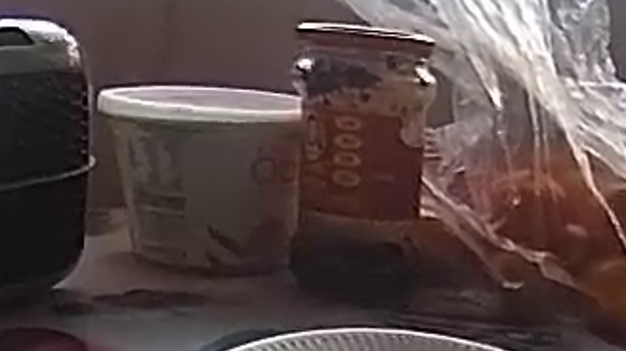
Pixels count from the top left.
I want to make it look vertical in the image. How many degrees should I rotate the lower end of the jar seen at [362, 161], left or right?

Turn it 6 degrees right

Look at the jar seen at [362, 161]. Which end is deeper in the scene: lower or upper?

Lower

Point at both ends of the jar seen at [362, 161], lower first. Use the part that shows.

[345, 296] and [375, 27]

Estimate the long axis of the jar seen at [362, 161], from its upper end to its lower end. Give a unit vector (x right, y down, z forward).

[-0.12, 0.98, 0.16]

